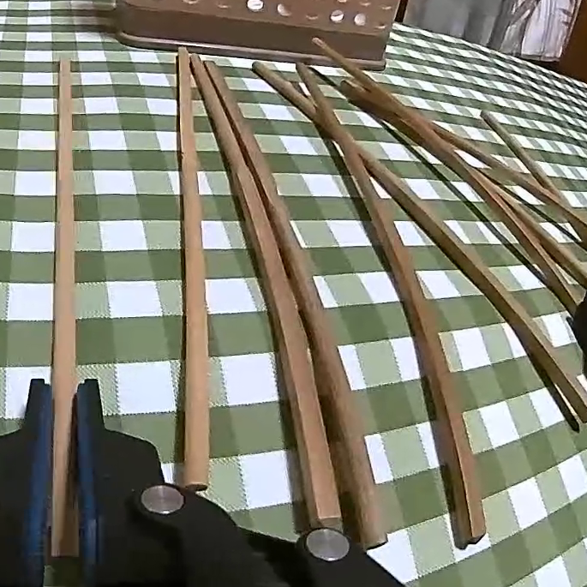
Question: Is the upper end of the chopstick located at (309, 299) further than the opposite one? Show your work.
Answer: Ends: upper (209, 61); lower (373, 546)
Axis, lower to upper (right, down, forward): x=-0.26, y=-0.76, z=0.59
Result: yes

